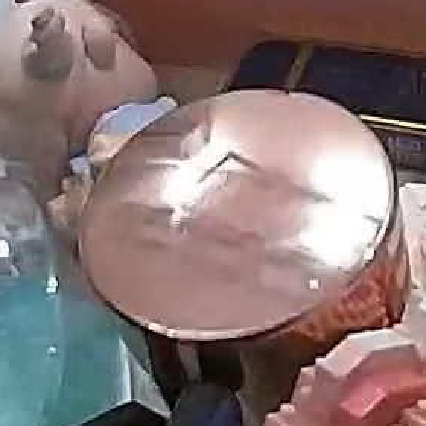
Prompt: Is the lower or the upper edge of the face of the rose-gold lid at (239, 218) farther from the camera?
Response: Upper.

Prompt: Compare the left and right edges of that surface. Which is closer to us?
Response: Right.

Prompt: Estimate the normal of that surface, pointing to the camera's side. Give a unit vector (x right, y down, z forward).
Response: (-0.24, -0.60, -0.76)

